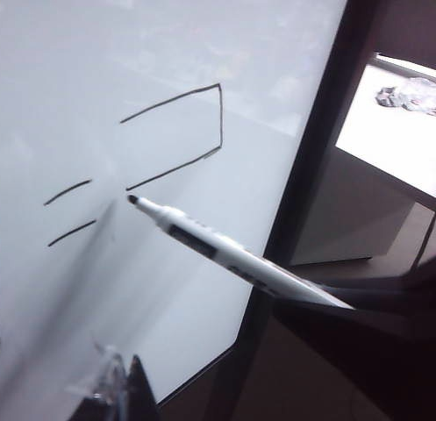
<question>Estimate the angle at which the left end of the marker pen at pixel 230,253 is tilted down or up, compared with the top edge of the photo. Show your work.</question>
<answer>Ends: left 127,197; right 347,317
Result: up by 29°</answer>
